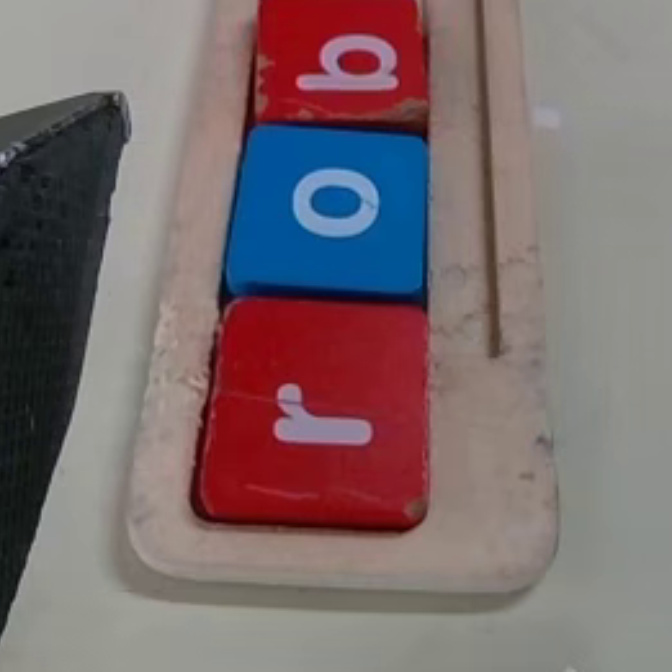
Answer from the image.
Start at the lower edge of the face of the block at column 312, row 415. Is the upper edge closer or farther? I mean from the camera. Farther
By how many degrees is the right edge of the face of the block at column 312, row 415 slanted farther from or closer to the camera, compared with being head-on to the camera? 2° closer to the camera
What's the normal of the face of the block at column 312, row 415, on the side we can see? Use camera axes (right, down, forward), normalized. [-0.01, -0.42, -0.91]
